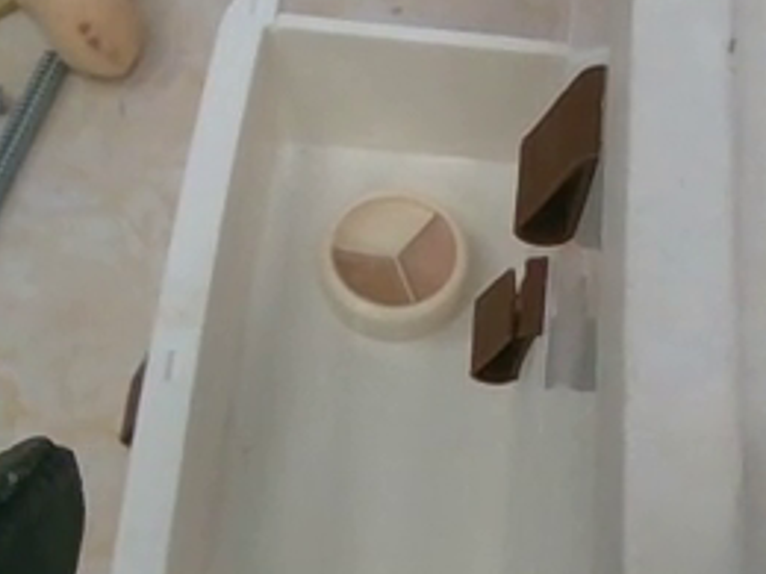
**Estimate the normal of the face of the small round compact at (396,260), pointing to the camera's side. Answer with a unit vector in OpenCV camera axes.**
(-0.04, -0.39, -0.92)

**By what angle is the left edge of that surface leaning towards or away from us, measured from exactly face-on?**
Away by 2°

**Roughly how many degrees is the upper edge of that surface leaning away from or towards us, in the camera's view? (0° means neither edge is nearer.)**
Away by 24°

